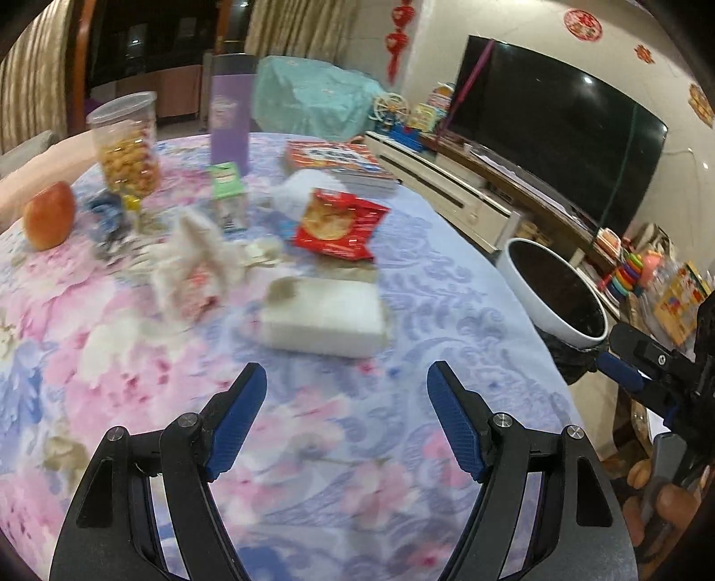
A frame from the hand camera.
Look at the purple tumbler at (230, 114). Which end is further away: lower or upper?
lower
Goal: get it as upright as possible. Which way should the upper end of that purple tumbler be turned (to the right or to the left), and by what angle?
0 degrees
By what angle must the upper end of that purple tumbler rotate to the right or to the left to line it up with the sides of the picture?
turn it 3 degrees left
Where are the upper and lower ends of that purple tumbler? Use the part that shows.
(236, 53) and (229, 176)
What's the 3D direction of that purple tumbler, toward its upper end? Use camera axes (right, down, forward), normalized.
[0.21, -0.71, -0.67]
